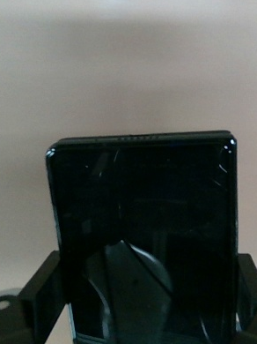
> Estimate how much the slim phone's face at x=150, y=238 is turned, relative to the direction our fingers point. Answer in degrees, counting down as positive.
9
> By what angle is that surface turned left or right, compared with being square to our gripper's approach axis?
Left by 3°
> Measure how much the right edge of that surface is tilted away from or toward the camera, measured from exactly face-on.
Toward by 7°
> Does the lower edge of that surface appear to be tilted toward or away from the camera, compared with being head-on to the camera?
Away
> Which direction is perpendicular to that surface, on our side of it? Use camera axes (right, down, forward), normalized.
x=-0.17, y=0.34, z=-0.93
